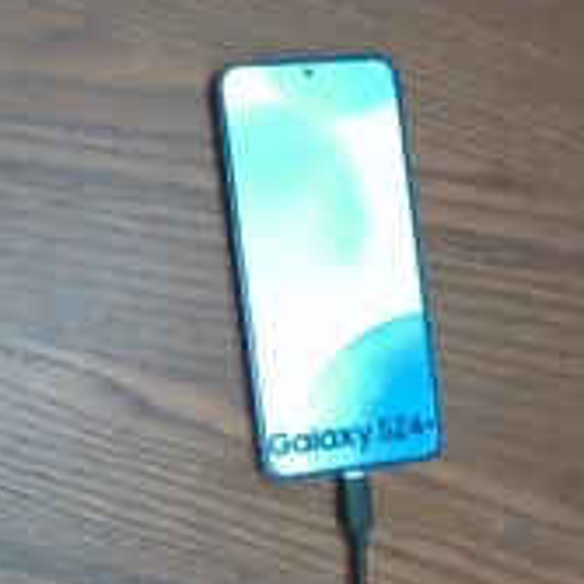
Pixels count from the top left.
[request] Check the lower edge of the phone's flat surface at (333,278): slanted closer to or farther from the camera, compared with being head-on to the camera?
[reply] closer
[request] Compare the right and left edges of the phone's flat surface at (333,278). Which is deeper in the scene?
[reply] right
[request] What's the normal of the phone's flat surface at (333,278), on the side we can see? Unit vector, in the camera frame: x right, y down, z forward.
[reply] x=0.43, y=-0.12, z=-0.89
